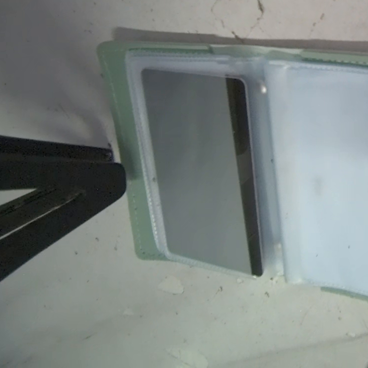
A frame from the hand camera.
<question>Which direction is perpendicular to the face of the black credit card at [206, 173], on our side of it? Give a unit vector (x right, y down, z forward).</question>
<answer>(-0.72, 0.42, -0.55)</answer>
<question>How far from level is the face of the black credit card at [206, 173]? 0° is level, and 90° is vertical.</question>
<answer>2 degrees</answer>
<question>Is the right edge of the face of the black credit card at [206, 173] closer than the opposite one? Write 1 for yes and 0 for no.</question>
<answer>1</answer>
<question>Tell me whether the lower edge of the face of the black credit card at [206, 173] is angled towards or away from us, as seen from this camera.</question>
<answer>Away</answer>
